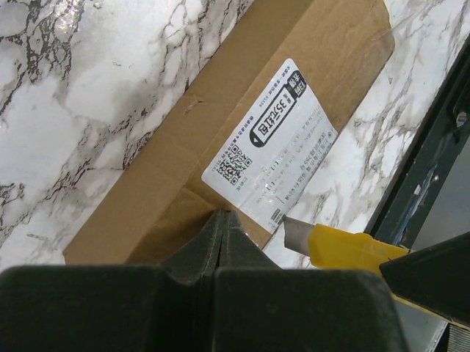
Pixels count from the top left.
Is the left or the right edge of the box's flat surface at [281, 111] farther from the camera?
Right
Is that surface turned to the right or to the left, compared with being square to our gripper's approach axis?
Right
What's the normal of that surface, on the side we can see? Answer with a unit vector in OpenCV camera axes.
x=0.52, y=0.24, z=-0.82
